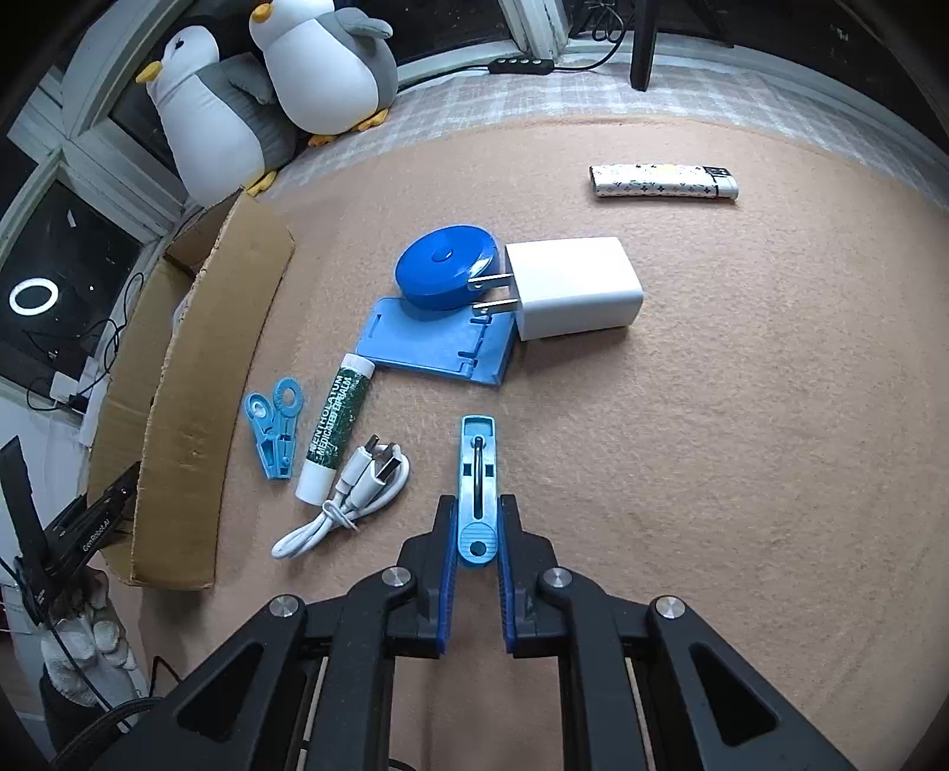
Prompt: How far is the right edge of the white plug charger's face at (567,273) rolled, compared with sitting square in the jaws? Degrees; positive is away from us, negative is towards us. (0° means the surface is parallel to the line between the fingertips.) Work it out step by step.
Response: Normal (right, down, forward): x=-0.07, y=-0.38, z=-0.92
Line between the fingertips: x=1.00, y=0.00, z=0.00
Result: -4

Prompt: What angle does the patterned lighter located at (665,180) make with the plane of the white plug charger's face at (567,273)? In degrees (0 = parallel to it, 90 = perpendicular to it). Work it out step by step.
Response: Ends: left (591,183); right (738,184)
Axis, right to left (right, down, forward): x=-0.94, y=0.06, z=0.32
Other normal: x=-0.07, y=-0.38, z=-0.92
Result: 15°.

